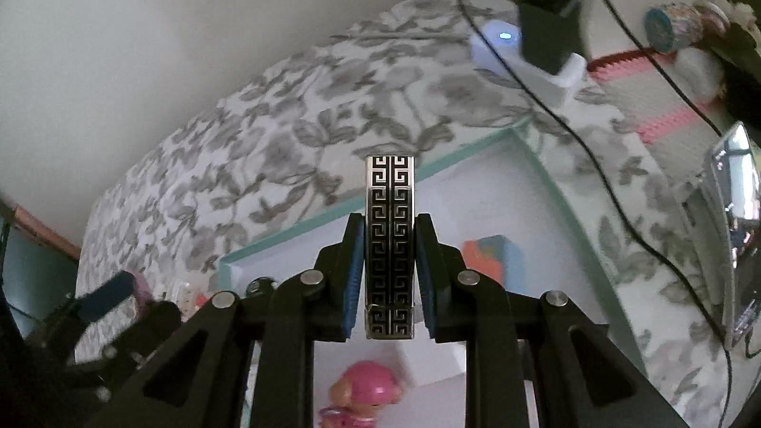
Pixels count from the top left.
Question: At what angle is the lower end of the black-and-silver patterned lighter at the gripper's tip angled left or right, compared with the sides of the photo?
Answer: 1 degree left.

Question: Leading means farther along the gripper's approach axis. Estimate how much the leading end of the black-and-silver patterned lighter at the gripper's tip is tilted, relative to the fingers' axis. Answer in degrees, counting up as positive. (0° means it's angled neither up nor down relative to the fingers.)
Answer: 57

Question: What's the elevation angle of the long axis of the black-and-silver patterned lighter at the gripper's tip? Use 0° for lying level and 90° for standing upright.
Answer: 16 degrees.

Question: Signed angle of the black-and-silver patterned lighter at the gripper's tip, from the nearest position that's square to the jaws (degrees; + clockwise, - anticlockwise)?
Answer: 1

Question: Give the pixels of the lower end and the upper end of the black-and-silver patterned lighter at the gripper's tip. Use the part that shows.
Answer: (x=388, y=339) and (x=390, y=155)

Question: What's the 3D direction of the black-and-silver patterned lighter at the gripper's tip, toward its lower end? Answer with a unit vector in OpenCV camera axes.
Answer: (-0.02, 1.00, -0.07)

